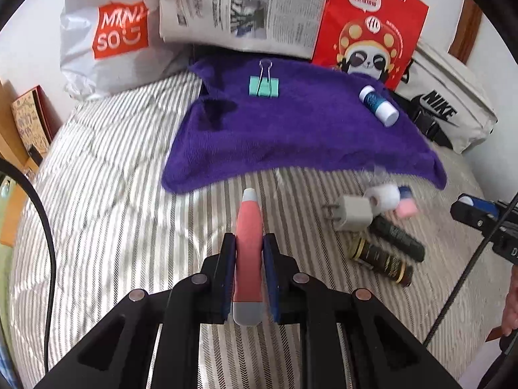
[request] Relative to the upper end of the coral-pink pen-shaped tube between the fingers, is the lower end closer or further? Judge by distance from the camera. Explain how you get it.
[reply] Ends: lower column 246, row 325; upper column 250, row 188
Axis, upper to lower (right, down, forward): [0.00, 0.87, -0.49]
Result: closer
